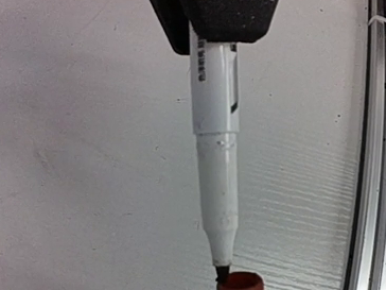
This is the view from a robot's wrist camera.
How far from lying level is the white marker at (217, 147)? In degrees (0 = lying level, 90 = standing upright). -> 28 deg
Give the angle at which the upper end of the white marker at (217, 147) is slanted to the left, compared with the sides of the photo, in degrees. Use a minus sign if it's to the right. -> 2
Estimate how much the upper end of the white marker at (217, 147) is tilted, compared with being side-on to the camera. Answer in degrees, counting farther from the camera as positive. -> -5
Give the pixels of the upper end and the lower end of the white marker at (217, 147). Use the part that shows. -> (214, 28) and (222, 267)
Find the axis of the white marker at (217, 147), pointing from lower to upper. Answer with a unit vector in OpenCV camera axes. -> [-0.05, -1.00, -0.06]
